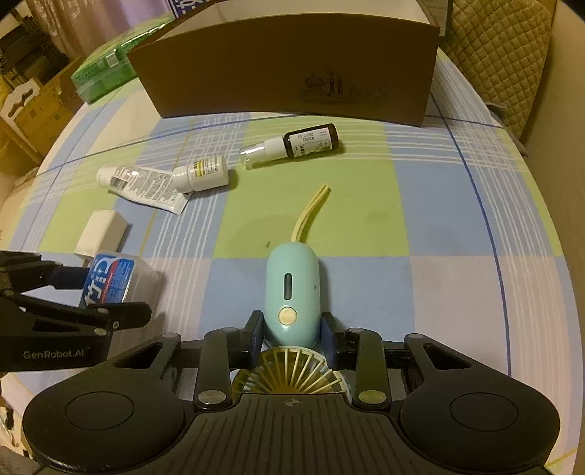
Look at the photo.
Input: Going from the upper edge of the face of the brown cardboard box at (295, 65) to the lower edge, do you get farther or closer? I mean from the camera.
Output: Farther
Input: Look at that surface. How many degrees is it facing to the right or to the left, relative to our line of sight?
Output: Left by 16°
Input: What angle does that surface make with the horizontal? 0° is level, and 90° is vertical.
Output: 88°
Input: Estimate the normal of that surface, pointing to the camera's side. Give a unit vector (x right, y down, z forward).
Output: [-0.26, 0.87, -0.42]
